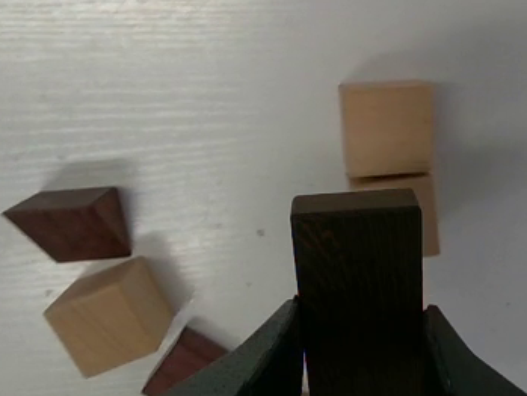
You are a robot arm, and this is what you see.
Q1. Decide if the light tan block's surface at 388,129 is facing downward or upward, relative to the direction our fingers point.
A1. up

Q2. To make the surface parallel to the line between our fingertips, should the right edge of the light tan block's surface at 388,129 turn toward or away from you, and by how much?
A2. turn it 7 degrees toward me

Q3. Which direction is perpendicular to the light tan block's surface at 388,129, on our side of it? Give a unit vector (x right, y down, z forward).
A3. (-0.08, 0.20, -0.98)

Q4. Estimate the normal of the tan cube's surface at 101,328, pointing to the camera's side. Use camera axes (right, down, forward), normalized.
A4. (-0.06, 0.21, -0.98)

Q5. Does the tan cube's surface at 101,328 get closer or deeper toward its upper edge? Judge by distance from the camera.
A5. closer

